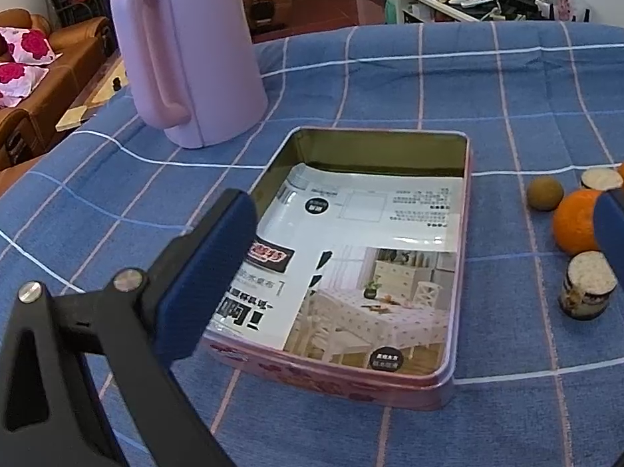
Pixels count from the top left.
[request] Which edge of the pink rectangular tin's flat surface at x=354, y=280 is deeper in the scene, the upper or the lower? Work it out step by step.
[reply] Normal (right, down, forward): x=-0.20, y=-0.68, z=-0.71
Result: the upper edge
